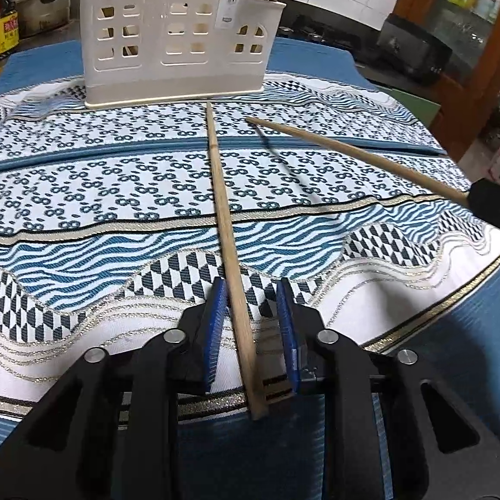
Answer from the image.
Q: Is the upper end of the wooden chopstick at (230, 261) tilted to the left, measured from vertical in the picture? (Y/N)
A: Y
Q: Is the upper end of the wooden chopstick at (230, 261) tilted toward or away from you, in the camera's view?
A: Away from me
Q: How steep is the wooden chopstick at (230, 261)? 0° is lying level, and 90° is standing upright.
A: 1°
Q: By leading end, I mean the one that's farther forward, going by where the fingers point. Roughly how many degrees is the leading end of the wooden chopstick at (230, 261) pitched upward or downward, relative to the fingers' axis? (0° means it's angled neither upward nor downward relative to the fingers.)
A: 40° upward
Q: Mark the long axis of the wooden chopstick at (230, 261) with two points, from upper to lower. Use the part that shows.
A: (207, 102) and (260, 418)
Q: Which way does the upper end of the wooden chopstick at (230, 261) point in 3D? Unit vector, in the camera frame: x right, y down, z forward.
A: (-0.18, -0.87, 0.46)
